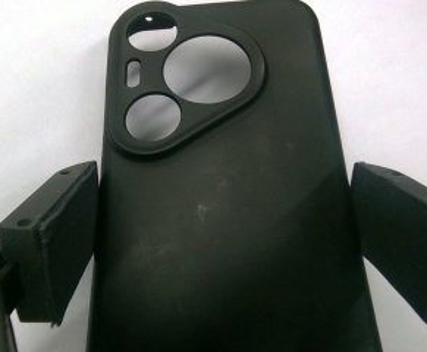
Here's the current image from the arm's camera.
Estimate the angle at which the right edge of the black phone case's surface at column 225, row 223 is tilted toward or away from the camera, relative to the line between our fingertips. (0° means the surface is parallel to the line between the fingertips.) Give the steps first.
Normal (right, down, forward): x=0.02, y=-0.29, z=-0.96
Line between the fingertips: x=1.00, y=0.00, z=0.07
Result: toward the camera by 3°
